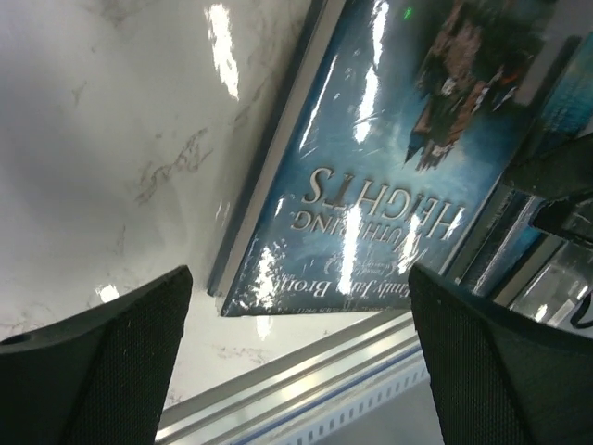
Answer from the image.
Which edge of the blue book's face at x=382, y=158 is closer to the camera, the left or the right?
left

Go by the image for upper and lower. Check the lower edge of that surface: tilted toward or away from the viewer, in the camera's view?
away

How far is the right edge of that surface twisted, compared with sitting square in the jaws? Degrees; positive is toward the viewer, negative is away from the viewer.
-27

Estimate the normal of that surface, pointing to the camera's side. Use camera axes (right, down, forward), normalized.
(0.44, 0.50, -0.74)

